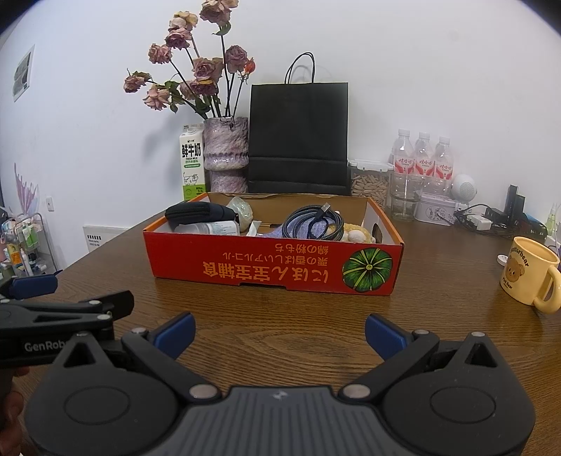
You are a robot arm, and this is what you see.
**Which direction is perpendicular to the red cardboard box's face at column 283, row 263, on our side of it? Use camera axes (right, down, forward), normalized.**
(-0.14, 0.39, -0.91)

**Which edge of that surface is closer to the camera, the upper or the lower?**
upper

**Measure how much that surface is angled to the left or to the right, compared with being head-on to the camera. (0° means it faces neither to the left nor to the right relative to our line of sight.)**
left by 9°

